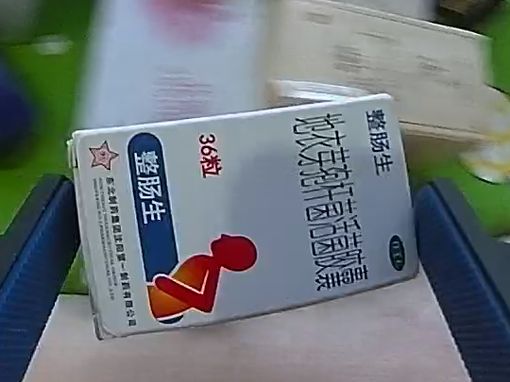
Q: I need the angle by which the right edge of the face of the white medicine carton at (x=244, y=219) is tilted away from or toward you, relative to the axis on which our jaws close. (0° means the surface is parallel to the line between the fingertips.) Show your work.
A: Normal (right, down, forward): x=0.24, y=0.00, z=-0.97
Line between the fingertips: x=1.00, y=0.00, z=0.03
Result: 12 degrees away.
